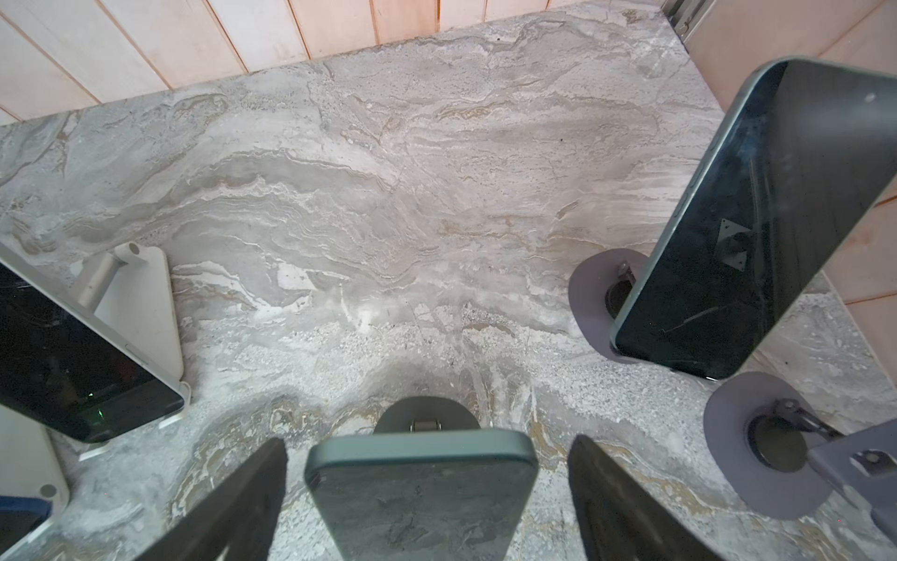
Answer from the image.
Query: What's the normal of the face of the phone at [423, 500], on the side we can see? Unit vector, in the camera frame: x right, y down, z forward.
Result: (0.11, 0.56, -0.82)
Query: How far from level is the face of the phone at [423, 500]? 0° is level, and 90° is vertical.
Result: 51°
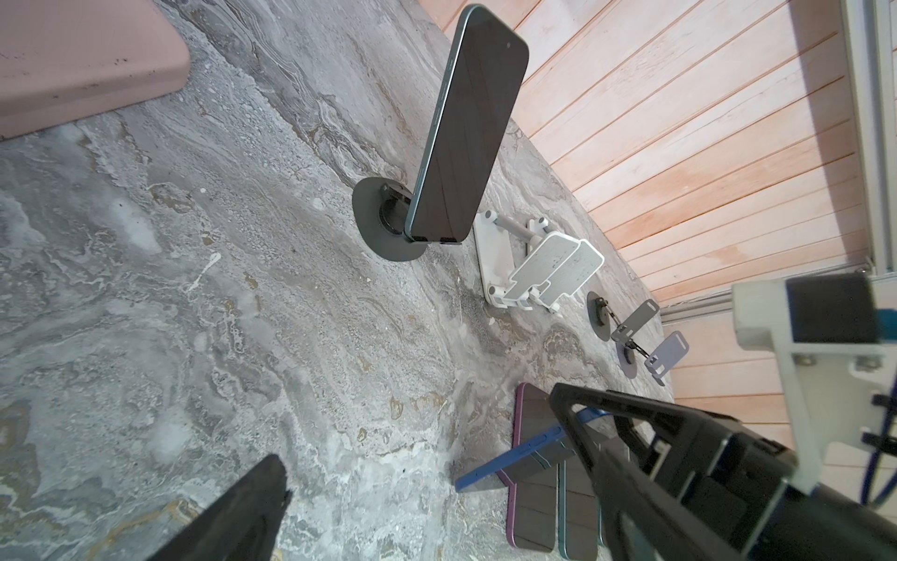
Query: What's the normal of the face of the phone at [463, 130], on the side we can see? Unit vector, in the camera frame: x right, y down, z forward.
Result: (0.64, 0.50, -0.59)
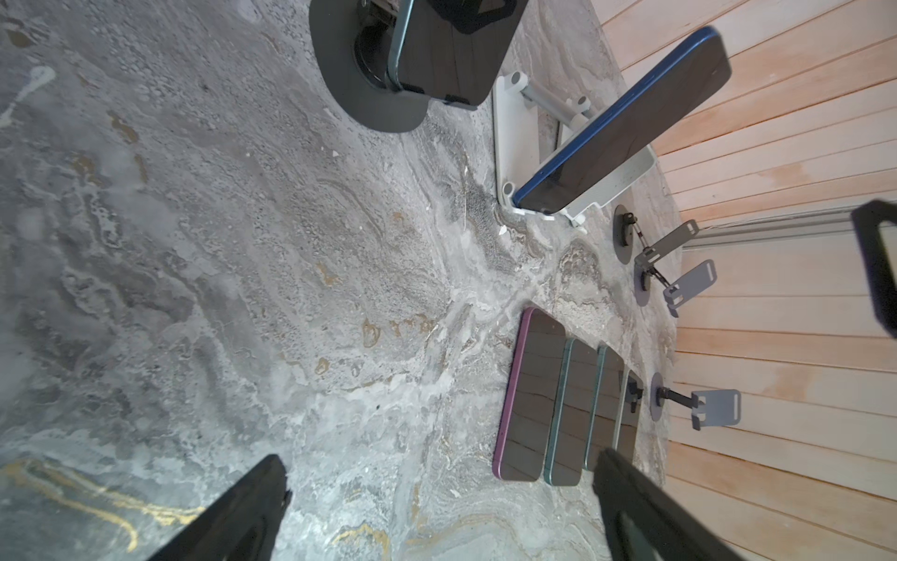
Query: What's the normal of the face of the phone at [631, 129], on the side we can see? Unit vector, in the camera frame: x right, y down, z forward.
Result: (0.32, 0.89, -0.32)
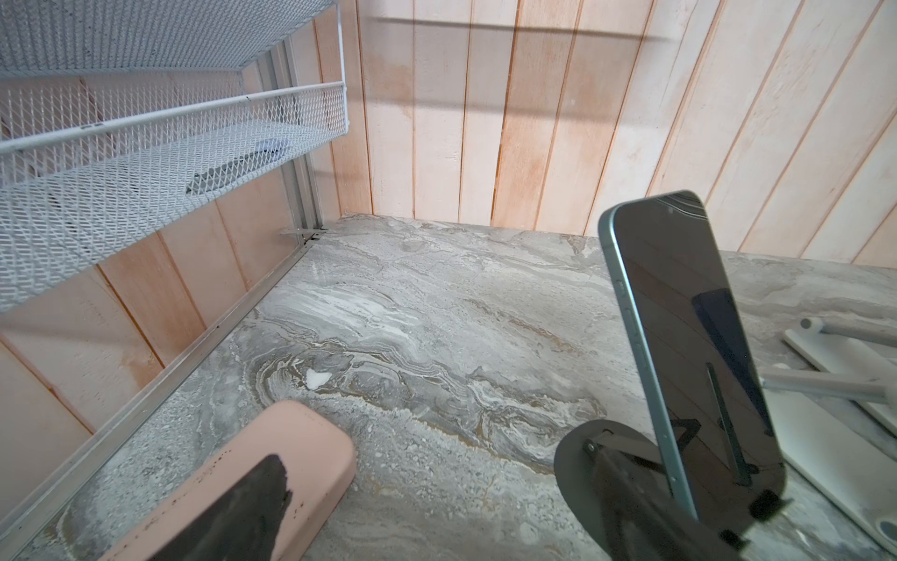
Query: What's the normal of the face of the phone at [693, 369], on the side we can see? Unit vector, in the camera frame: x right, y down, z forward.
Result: (0.37, -0.17, -0.91)
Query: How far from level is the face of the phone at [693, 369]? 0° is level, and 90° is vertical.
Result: 48°
